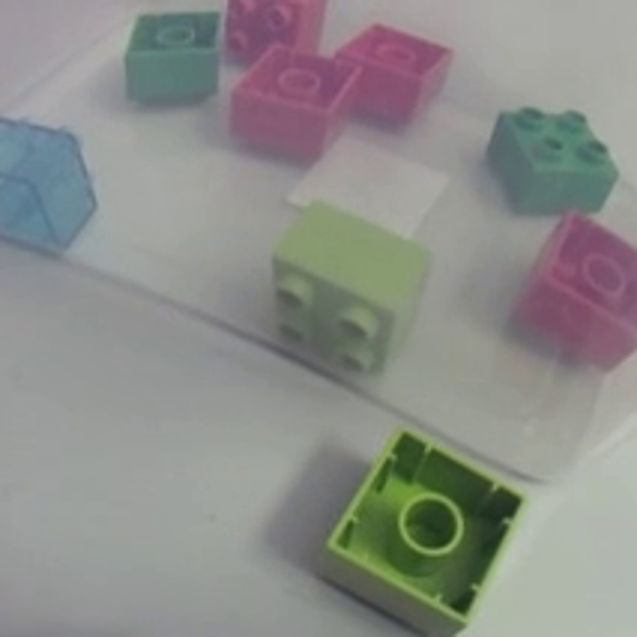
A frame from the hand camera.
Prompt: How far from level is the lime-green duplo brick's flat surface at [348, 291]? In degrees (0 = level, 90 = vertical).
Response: 85°

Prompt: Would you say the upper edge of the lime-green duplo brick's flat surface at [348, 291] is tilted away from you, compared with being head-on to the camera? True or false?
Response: false

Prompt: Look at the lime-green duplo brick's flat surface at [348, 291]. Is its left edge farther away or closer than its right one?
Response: farther away

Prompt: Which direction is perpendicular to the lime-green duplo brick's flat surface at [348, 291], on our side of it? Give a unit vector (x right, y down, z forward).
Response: [-0.48, 0.73, -0.49]

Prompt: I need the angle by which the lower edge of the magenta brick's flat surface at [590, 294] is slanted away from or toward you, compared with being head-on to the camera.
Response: away by 47°

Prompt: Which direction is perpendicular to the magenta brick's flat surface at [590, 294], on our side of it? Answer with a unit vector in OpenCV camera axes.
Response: [-0.44, 0.75, -0.49]

